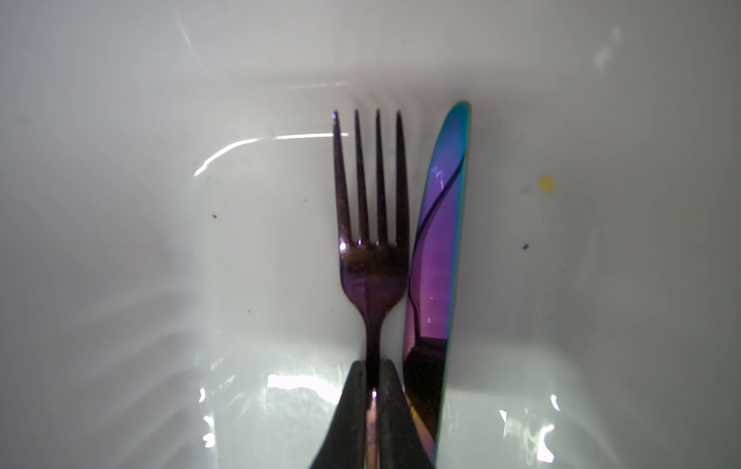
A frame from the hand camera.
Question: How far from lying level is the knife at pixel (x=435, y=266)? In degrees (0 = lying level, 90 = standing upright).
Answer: 2°

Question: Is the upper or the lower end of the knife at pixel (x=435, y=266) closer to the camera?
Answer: the upper end

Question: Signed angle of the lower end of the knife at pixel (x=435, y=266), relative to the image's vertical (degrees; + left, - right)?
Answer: 8

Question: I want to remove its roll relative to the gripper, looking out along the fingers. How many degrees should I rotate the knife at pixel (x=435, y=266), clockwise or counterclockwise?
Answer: turn it 6° counterclockwise

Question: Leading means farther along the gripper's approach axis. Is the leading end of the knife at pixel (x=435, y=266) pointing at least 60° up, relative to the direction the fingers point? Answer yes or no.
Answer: yes

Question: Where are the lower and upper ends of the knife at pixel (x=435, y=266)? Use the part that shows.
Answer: (x=410, y=452) and (x=457, y=102)

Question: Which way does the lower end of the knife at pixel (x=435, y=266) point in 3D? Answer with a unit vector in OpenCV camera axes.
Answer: x=-0.09, y=0.97, z=0.21

